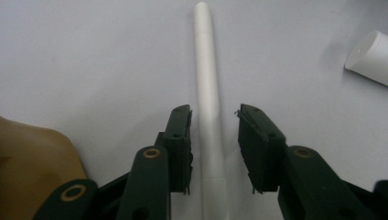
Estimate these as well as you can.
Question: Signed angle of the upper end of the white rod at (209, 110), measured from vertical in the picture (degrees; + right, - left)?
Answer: -5

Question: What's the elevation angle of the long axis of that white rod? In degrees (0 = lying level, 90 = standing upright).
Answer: 0 degrees

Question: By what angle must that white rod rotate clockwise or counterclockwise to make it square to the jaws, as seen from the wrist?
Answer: turn it 4 degrees clockwise

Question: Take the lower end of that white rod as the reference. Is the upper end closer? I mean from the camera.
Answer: no

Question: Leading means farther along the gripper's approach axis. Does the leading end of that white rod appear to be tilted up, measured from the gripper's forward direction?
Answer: yes

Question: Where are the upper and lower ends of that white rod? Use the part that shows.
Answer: (200, 2) and (218, 219)

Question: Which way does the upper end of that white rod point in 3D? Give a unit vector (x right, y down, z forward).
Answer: x=-0.05, y=-0.94, z=0.35

